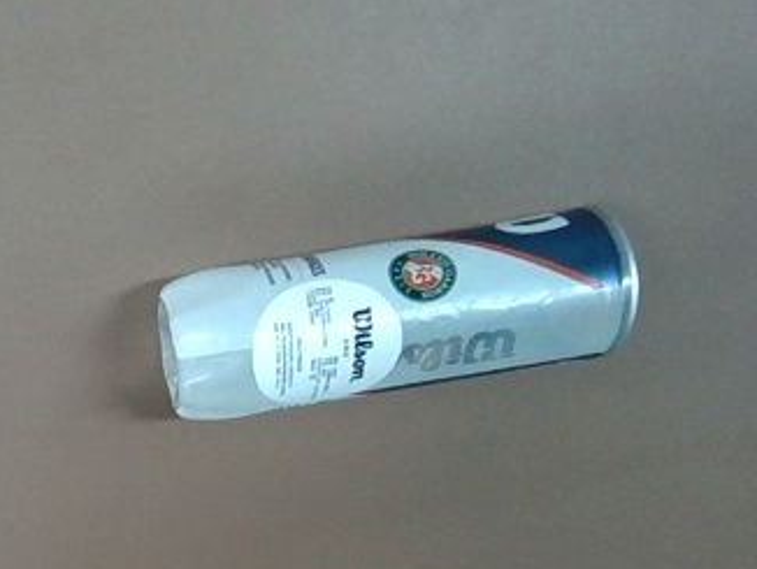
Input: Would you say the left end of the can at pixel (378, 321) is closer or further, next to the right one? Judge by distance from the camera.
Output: closer
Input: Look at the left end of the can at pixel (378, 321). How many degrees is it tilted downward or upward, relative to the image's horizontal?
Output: 10° down
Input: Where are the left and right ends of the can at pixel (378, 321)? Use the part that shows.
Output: (162, 360) and (636, 273)
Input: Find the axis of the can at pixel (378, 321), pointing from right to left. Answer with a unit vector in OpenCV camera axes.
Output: x=-0.93, y=0.15, z=-0.34
